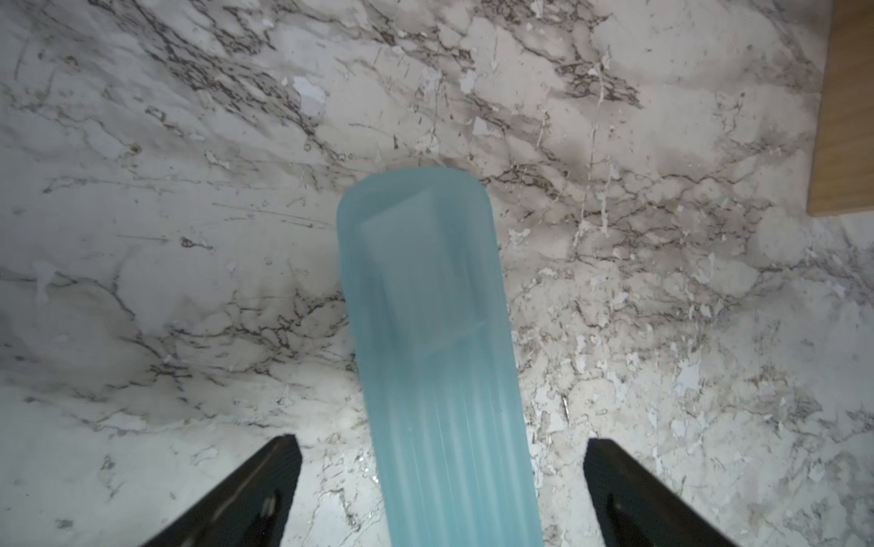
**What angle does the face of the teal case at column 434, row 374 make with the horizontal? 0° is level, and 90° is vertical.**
1 degree

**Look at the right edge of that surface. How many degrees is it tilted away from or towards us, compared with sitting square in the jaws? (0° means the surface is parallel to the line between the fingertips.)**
19 degrees away from us

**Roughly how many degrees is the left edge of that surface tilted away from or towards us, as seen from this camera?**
19 degrees towards us

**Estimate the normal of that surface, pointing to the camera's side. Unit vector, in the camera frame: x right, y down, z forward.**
[0.31, -0.01, -0.95]

